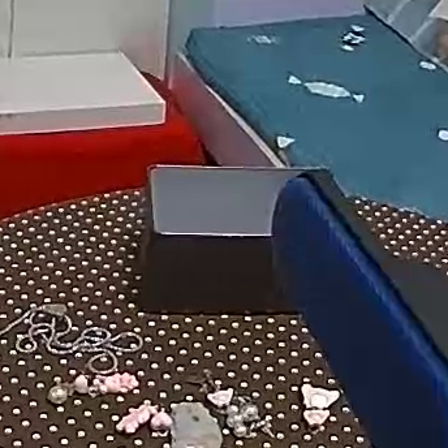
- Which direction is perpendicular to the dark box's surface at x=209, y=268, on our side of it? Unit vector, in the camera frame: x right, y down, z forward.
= [0.11, 0.55, -0.83]
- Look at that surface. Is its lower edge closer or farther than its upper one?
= Farther
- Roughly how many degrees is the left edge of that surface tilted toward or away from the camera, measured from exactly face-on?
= Toward the camera by 7°
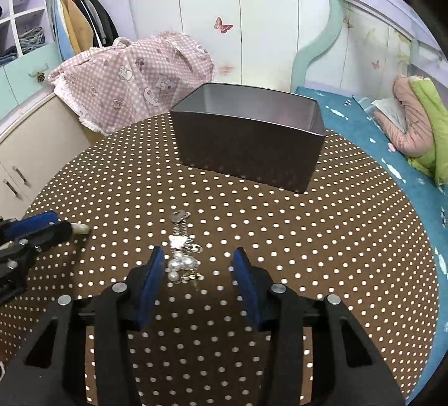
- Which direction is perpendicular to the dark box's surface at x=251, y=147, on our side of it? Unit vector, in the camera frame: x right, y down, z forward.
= [-0.33, 0.75, -0.58]
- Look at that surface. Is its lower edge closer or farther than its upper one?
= Farther
